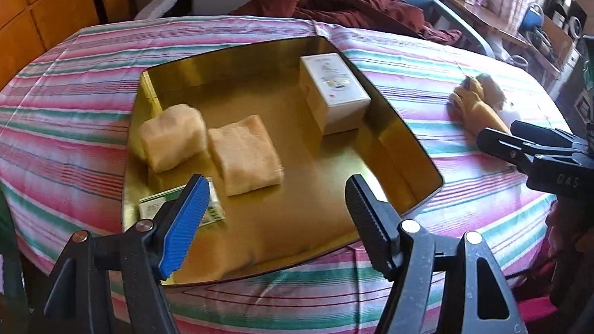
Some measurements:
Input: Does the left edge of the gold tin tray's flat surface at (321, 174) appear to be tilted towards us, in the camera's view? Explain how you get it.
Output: Normal (right, down, forward): x=0.09, y=-0.52, z=-0.85
Result: Yes
